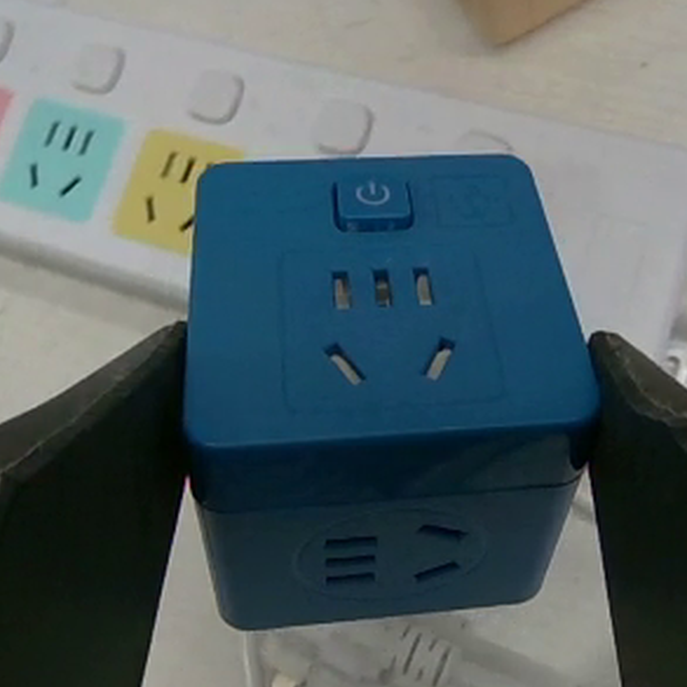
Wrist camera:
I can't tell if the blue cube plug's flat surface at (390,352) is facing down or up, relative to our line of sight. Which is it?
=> Up
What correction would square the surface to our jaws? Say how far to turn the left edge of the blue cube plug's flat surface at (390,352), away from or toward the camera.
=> Turn it away from the camera by 4 degrees
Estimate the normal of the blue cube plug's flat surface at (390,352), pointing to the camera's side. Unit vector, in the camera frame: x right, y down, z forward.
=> (-0.01, -0.60, -0.80)
